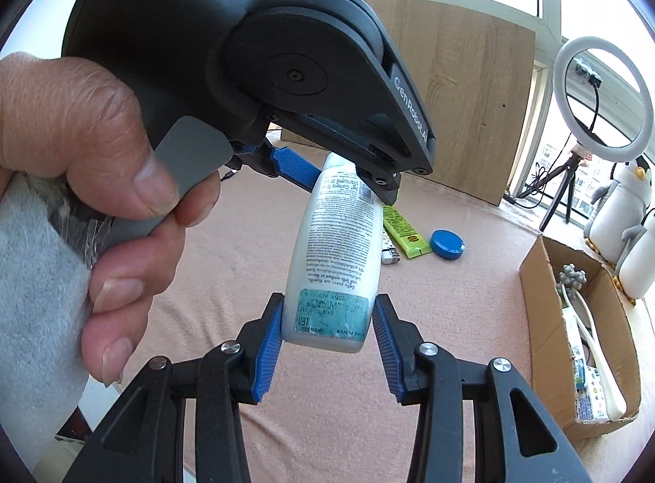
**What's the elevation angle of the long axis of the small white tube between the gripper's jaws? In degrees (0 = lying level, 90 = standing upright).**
18°.

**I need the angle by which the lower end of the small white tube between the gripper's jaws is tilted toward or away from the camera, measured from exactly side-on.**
Toward by 35°.

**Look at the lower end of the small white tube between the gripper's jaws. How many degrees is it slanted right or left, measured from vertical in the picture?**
Left by 5°.

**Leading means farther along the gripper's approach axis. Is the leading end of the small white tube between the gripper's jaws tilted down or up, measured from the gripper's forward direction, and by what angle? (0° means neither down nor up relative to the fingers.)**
Up by 42°.

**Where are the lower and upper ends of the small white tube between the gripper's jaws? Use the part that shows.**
<327, 350> and <344, 155>

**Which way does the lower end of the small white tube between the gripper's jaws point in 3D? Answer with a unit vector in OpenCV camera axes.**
[-0.10, 0.84, -0.53]

